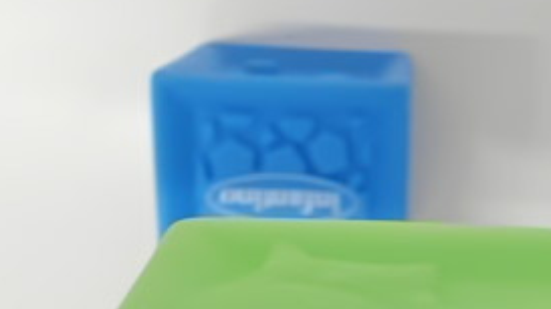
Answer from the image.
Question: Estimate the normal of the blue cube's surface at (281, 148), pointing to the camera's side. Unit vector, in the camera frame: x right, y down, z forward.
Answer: [-0.15, 0.19, -0.97]

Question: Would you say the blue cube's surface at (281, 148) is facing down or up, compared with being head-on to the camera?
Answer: down

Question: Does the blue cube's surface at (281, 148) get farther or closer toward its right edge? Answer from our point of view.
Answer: closer

